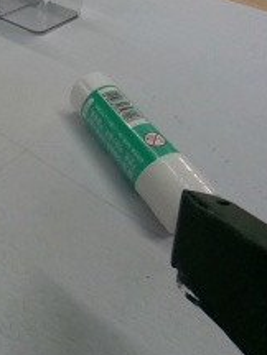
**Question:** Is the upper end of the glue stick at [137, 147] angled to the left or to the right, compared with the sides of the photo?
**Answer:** Left

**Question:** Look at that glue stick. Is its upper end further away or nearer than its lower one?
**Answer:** Further away

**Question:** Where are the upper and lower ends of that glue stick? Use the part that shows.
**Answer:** [80, 80] and [195, 218]

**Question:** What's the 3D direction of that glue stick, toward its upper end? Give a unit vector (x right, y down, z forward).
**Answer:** [-0.51, -0.71, 0.48]

